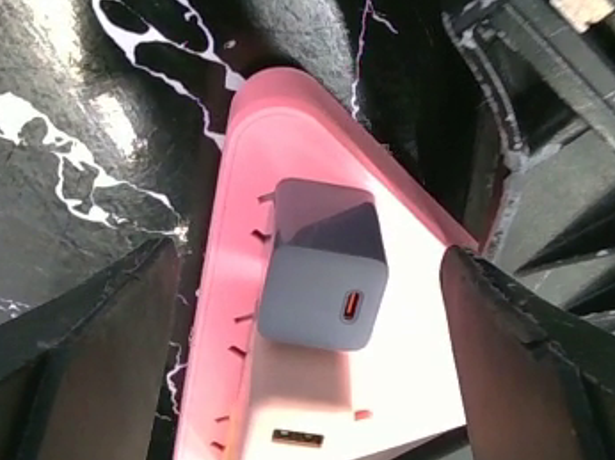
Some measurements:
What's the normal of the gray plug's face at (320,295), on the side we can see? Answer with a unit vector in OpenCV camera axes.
[-0.01, 0.40, -0.91]

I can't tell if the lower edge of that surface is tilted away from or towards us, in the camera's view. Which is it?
Away.

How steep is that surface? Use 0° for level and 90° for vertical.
14 degrees.

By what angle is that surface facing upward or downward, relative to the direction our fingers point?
31 degrees up.

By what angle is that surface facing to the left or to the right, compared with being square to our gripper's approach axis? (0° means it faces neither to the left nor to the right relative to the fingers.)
1 degree right.

